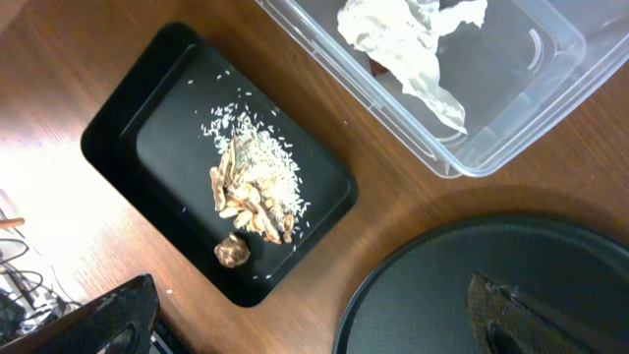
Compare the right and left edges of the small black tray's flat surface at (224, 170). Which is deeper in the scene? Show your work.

Normal (right, down, forward): x=-0.14, y=0.07, z=-0.99
Result: left

